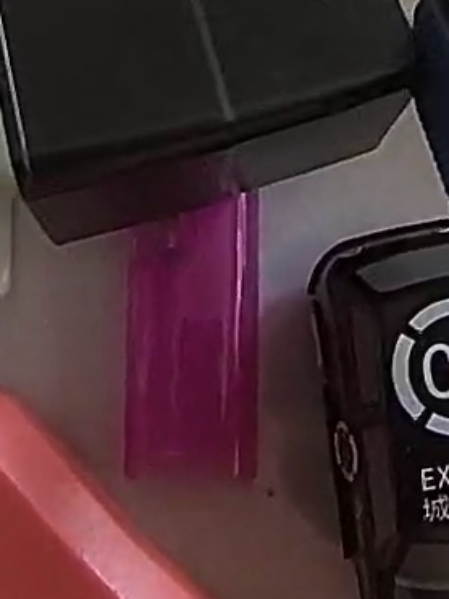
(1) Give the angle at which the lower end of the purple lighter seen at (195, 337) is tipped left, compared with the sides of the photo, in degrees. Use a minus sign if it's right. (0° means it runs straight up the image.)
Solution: 1
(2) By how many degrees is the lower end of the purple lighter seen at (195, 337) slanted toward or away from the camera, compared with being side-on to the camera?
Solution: toward the camera by 1 degree
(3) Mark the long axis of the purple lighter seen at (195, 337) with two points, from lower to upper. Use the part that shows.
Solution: (191, 480) and (198, 192)
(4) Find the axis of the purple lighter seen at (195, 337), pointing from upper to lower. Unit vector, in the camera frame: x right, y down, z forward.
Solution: [-0.01, 1.00, -0.06]
